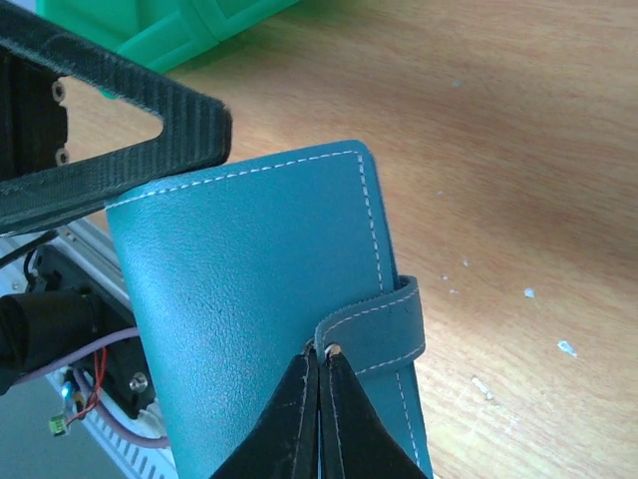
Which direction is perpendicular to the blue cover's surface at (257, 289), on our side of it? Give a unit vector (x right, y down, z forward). (0.07, 0.13, -0.99)
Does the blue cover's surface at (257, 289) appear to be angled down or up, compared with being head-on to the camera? down
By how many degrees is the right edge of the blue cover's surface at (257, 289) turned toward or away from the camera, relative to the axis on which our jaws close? away from the camera by 4°
